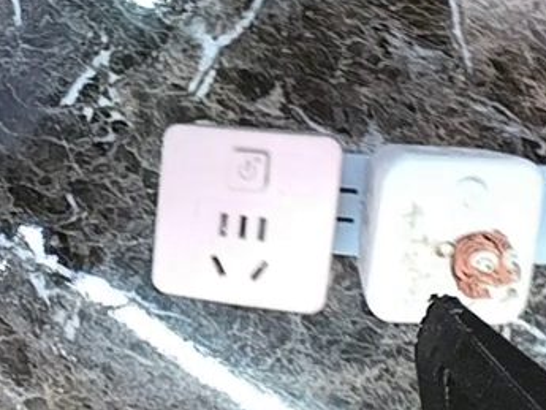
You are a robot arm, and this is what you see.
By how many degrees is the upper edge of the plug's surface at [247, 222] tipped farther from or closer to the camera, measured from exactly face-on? 10 degrees closer
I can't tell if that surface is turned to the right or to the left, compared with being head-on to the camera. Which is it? Left
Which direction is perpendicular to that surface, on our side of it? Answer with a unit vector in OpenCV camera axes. (-0.12, 0.15, -0.98)
